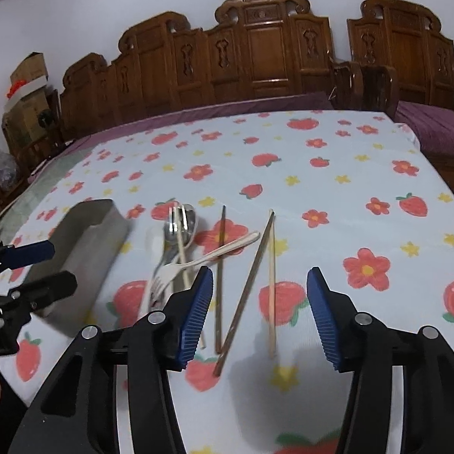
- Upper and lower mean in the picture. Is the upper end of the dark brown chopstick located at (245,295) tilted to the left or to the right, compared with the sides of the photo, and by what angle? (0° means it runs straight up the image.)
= right by 20°
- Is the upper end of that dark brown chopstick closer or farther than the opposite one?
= farther
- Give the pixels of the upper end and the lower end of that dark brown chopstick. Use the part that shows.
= (273,212) and (215,376)
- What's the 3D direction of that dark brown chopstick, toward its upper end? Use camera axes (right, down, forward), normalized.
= x=0.36, y=-0.71, z=0.60
